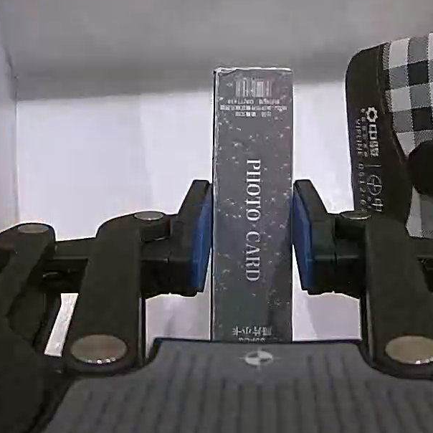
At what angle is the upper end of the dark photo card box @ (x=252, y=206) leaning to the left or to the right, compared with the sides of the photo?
0°

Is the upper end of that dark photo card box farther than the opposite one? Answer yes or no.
no

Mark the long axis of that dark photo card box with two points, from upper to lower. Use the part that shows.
(x=251, y=66) and (x=253, y=344)

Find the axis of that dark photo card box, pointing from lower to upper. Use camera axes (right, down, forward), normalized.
[-0.01, -0.99, -0.15]

